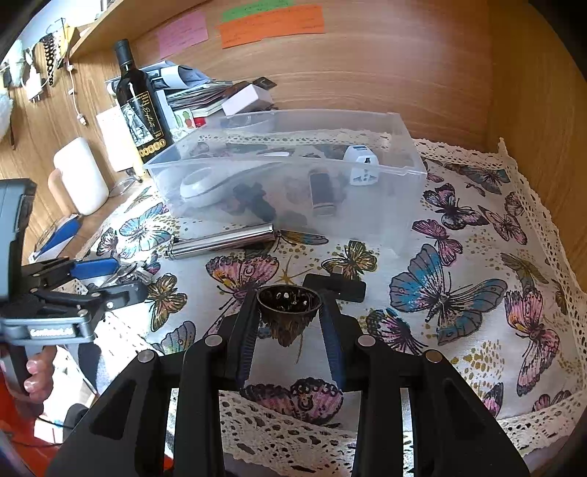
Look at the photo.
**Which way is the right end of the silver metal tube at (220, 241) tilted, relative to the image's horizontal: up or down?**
up

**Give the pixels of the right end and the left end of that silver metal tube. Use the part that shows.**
(275, 229) and (166, 254)

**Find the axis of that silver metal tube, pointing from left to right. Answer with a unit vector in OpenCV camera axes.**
x=0.98, y=-0.20, z=-0.03

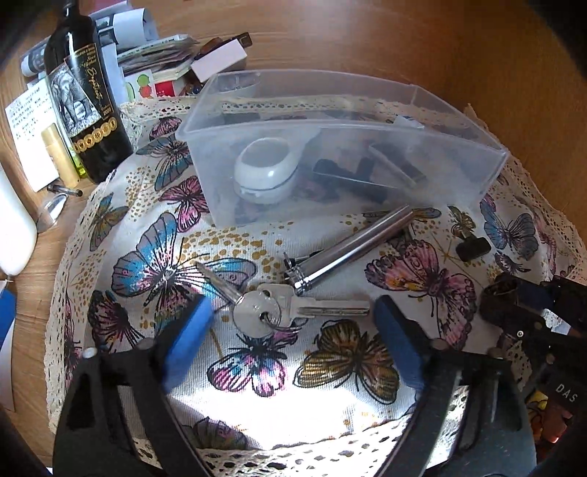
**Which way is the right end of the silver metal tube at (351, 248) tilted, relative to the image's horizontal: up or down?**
up

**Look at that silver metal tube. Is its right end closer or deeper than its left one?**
deeper

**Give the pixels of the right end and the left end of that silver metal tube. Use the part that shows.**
(413, 211) and (287, 284)

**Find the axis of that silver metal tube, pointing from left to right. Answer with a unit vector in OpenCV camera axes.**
x=0.85, y=-0.40, z=0.35

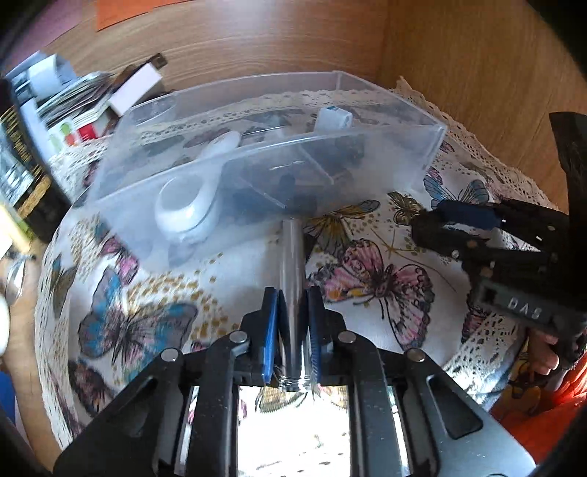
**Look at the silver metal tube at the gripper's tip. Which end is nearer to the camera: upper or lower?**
lower

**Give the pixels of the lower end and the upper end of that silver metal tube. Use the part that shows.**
(295, 390) and (292, 218)

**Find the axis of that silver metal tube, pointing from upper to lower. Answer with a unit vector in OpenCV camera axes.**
x=0.02, y=0.79, z=-0.61

